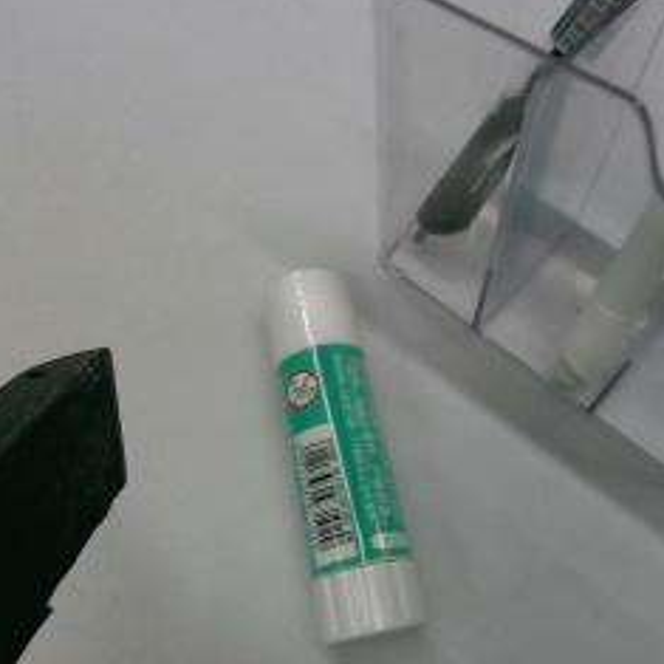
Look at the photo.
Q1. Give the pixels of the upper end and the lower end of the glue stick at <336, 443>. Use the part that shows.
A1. <298, 269> and <379, 634>

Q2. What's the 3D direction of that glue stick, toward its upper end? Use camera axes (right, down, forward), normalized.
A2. (-0.21, -0.86, 0.47)

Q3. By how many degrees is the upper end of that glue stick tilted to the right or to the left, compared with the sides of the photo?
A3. to the left by 13°

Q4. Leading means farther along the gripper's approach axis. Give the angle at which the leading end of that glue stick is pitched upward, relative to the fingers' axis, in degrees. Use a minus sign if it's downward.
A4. 43

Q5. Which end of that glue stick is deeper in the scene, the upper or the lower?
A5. the upper end

